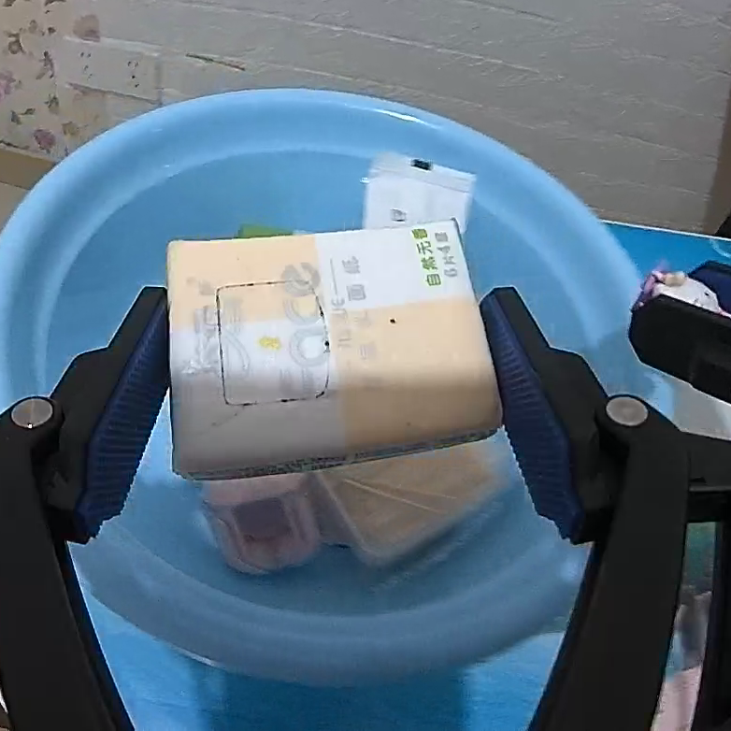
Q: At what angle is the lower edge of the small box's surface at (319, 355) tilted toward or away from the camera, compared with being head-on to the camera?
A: 16° toward
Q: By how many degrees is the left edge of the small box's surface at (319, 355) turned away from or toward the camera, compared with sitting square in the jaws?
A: 3° toward
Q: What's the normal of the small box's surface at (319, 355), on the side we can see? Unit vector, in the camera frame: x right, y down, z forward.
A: [0.13, -0.25, -0.96]
